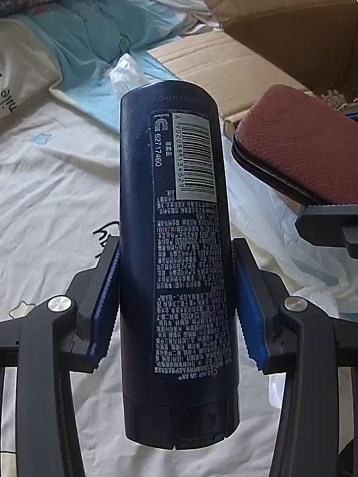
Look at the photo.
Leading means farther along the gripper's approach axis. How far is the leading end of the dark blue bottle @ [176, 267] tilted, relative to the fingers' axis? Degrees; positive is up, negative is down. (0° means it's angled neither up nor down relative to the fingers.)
55
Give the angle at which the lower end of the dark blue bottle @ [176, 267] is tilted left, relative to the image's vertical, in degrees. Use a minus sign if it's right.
-1
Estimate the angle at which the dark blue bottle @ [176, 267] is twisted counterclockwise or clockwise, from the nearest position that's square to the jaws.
Counterclockwise by 2 degrees.
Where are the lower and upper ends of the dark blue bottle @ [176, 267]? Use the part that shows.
[180, 449] and [172, 81]
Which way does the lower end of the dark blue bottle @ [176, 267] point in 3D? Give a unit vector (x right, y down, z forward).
x=0.02, y=0.99, z=-0.12
